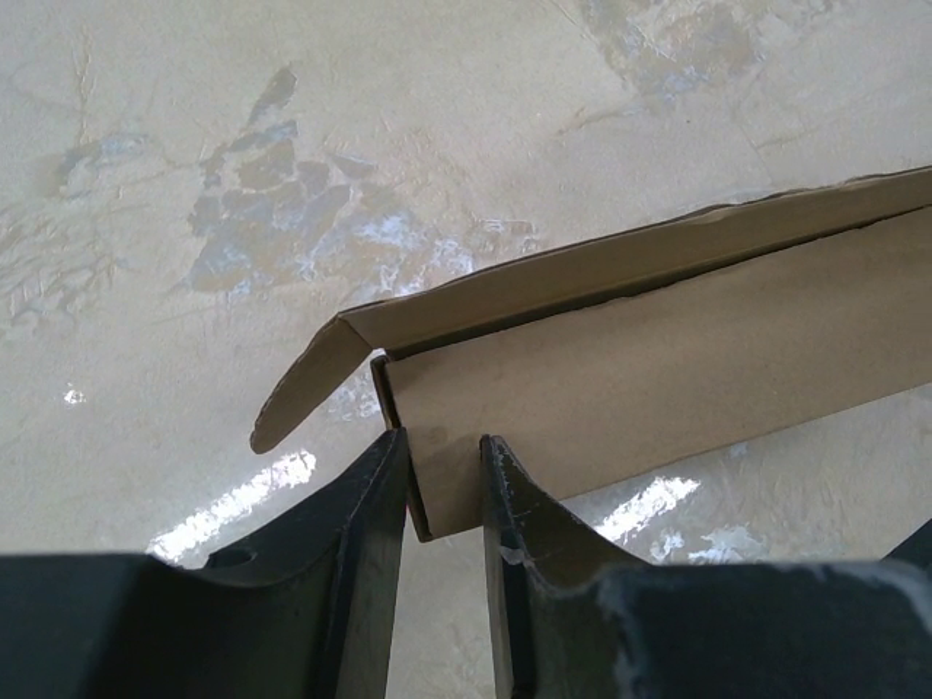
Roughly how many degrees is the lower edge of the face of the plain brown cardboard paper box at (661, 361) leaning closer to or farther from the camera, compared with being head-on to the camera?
closer to the camera by 7 degrees
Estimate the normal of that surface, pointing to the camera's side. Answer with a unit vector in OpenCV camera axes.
[0.03, -0.13, -0.99]
